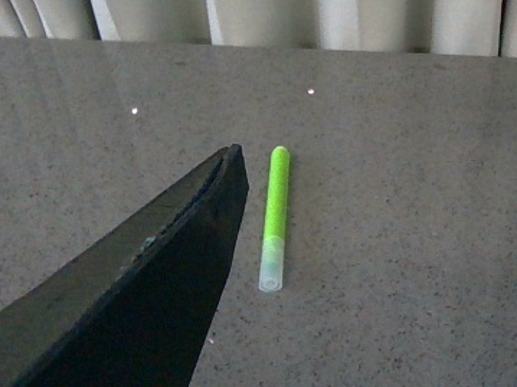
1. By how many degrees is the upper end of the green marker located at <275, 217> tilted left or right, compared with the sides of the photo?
5° right
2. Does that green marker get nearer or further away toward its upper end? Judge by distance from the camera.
further away
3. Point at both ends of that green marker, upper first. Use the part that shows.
<282, 147> and <269, 291>
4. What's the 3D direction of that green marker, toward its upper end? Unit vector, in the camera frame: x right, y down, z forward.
x=0.07, y=-0.73, z=0.68
